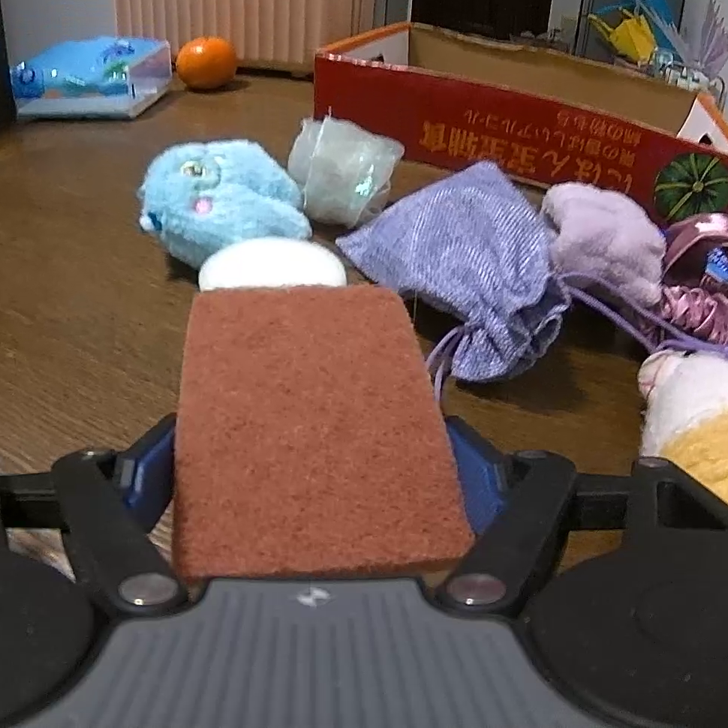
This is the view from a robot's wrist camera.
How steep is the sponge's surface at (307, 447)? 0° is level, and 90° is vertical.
3°.
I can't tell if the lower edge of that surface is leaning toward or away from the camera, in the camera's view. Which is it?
Toward the camera.
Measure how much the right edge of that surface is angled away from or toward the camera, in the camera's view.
Away from the camera by 2°.
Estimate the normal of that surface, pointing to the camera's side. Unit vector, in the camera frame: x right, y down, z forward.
[0.10, -0.69, -0.71]
